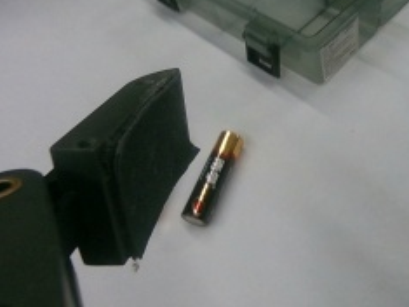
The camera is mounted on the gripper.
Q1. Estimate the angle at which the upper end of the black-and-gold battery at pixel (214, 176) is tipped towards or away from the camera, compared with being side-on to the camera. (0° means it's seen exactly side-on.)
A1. 18 degrees away from the camera

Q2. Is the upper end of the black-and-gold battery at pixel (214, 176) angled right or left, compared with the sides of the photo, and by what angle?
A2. 26 degrees right

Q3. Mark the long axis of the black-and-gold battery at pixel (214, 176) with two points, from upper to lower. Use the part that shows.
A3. (235, 133) and (191, 222)

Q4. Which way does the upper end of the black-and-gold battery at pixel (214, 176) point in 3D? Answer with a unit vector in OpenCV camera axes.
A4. x=0.42, y=-0.84, z=0.34

